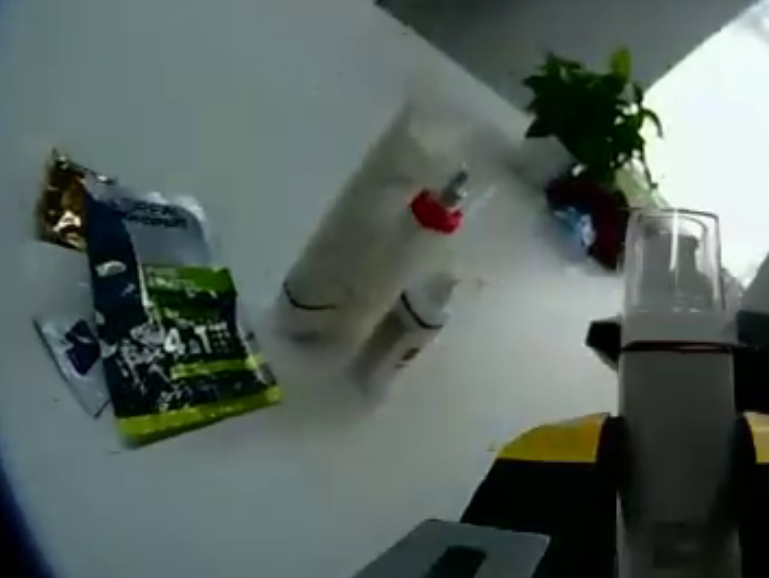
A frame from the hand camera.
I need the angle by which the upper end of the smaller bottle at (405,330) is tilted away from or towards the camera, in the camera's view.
34 degrees towards

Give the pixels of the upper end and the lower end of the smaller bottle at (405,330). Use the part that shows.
(454,276) and (357,384)

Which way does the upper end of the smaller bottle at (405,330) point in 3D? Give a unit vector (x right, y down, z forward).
(0.57, -0.64, -0.52)

